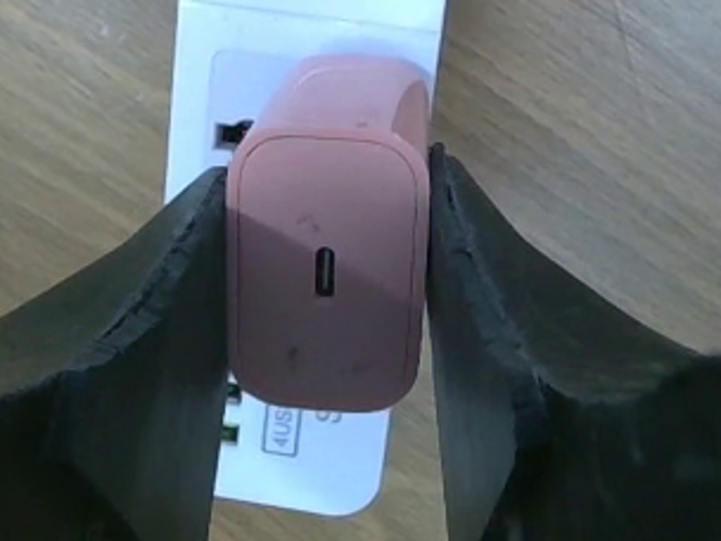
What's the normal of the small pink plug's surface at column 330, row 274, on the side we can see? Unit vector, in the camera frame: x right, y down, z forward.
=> [-0.08, 0.43, -0.90]
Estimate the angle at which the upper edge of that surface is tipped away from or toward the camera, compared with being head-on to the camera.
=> Toward by 26°
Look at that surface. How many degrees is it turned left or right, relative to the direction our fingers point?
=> Left by 5°
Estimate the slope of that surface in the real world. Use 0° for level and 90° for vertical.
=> 1°
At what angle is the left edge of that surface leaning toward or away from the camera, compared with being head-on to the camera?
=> Away by 7°
